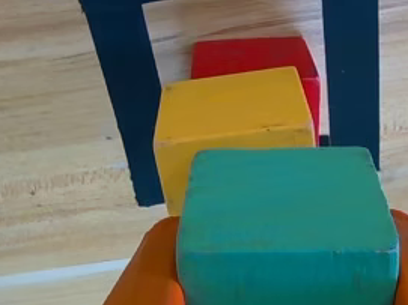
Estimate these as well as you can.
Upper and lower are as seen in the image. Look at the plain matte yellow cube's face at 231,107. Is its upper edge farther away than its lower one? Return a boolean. True
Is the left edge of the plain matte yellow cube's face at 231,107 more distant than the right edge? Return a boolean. True
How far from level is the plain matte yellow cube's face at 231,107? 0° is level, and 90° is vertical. 89°
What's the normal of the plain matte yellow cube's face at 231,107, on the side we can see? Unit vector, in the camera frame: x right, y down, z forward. (-0.17, -0.85, -0.50)
